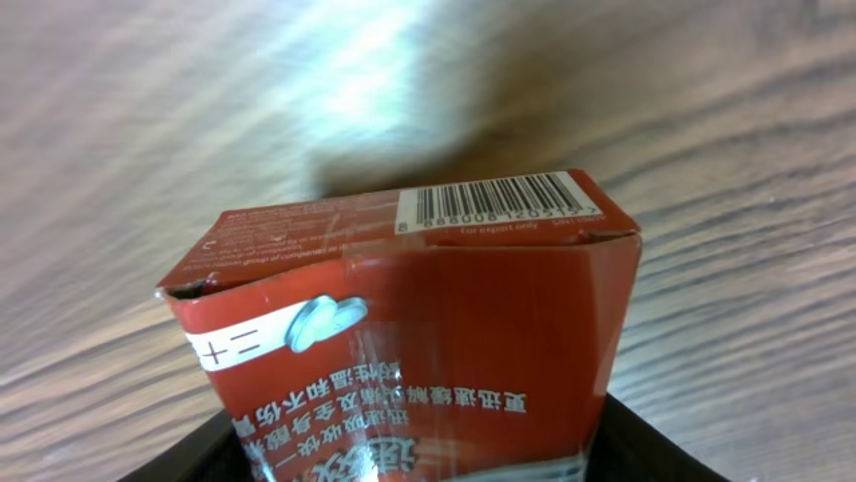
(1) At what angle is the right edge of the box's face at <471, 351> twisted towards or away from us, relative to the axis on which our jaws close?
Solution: 8° towards
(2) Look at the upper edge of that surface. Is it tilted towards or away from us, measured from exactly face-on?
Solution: Towards
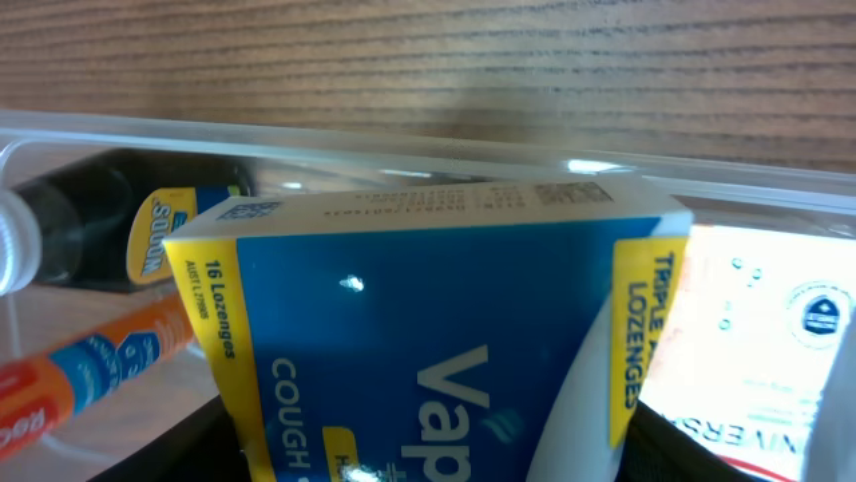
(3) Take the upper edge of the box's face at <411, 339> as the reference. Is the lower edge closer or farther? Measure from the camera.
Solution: Farther
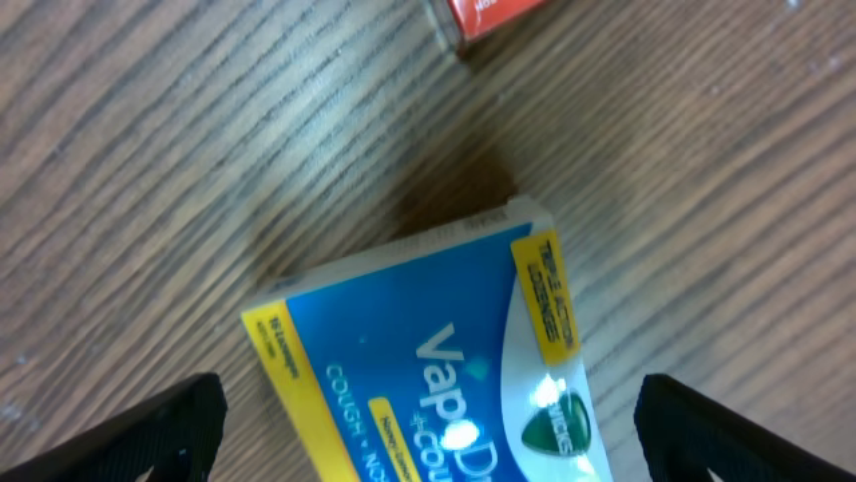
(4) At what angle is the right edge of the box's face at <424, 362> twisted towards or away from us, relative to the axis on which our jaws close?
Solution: 1° away
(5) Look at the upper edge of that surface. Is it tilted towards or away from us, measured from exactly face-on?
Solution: Towards
